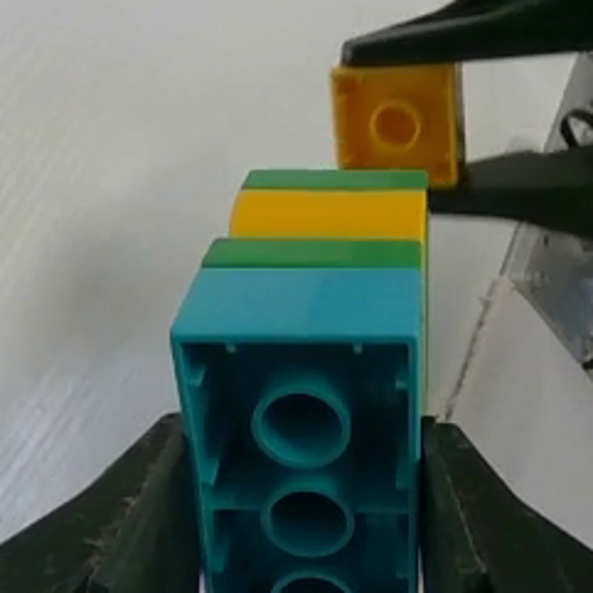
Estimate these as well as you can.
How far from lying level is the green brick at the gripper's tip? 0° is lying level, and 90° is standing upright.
49 deg.
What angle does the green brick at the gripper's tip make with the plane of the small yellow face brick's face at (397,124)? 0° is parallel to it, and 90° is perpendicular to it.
6 deg.
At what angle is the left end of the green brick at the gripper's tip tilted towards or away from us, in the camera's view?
Away by 6 deg.
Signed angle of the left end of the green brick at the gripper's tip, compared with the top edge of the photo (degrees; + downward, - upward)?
0
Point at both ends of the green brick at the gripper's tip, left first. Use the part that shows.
(202,253) and (422,254)
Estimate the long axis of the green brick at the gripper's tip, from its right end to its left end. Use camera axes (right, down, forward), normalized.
(-0.99, -0.01, 0.12)
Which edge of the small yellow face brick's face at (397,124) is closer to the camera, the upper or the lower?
Upper.
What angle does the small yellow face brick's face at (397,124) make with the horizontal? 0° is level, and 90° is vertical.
64 deg.
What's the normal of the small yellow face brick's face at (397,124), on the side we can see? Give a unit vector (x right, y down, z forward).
(-0.22, 0.36, -0.91)
